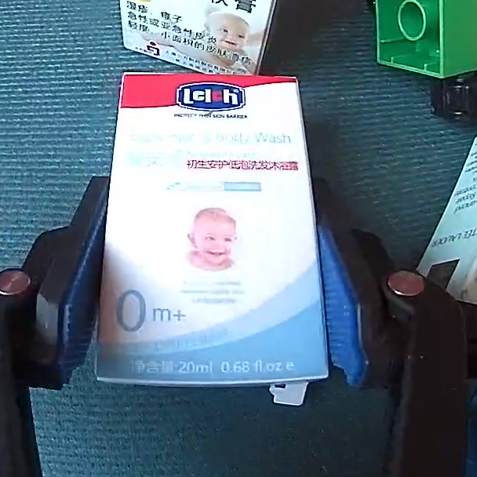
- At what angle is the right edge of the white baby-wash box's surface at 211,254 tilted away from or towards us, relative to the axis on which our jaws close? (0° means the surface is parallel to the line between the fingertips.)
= away by 2°
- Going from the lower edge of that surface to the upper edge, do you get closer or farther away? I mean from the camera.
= farther away
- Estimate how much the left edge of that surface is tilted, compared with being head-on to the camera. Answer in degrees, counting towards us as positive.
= 4
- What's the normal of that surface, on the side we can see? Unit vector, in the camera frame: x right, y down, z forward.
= (0.12, -0.28, -0.95)
